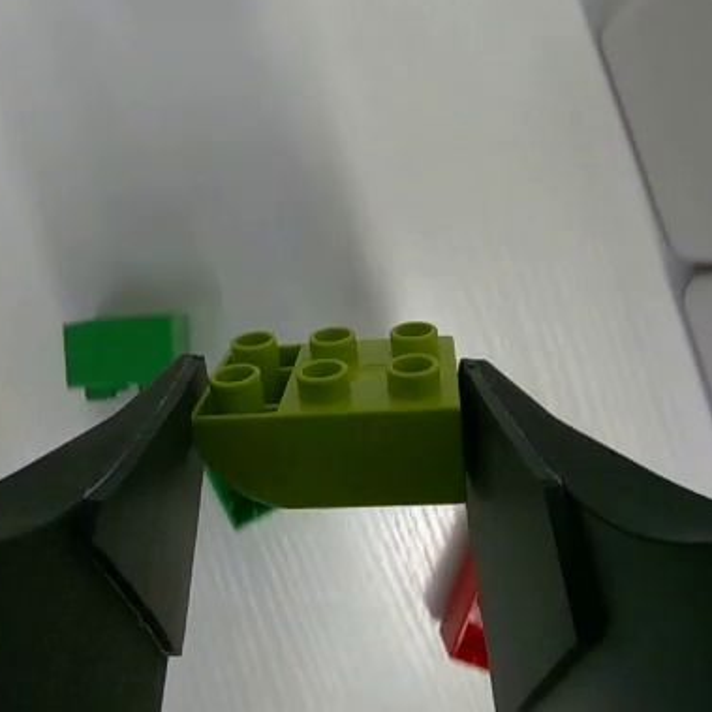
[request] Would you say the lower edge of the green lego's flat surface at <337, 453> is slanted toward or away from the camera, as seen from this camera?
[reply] Away.
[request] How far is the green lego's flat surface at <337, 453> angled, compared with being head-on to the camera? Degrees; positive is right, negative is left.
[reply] -8
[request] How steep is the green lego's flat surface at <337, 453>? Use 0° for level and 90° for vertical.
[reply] 24°.
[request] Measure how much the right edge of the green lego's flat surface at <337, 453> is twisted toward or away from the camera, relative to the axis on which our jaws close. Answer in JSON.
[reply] {"direction": "toward", "degrees": 7}
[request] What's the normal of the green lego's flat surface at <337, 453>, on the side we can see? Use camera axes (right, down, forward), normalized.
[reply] [-0.09, 0.44, -0.89]
